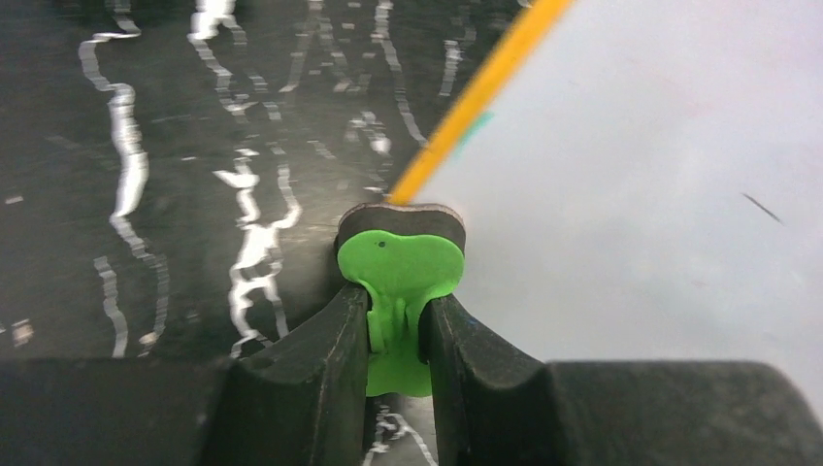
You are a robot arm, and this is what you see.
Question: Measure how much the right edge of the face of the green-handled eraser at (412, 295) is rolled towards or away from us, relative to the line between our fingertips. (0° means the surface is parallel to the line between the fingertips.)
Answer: 2° towards

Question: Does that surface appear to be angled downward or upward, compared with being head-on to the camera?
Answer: Down

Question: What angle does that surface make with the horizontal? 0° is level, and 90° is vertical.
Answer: 34°

